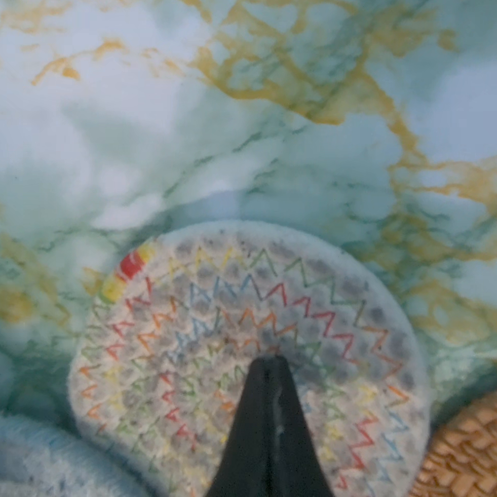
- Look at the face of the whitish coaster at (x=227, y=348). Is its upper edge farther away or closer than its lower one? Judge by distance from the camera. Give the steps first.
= Normal (right, down, forward): x=-0.17, y=0.38, z=-0.91
Result: closer
